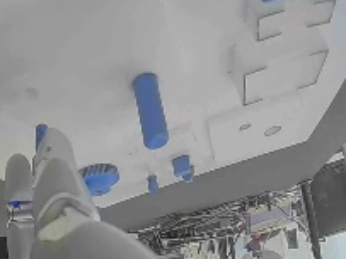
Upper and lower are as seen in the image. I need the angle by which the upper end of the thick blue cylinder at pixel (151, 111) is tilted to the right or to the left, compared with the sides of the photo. 12 deg left
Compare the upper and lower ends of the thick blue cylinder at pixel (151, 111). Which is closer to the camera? lower
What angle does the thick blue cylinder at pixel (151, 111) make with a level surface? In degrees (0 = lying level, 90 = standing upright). 89 deg
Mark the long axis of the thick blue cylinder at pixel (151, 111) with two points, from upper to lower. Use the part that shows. (142, 73) and (158, 148)
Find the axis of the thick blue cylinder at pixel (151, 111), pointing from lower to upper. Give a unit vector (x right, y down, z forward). [-0.23, -0.87, 0.44]
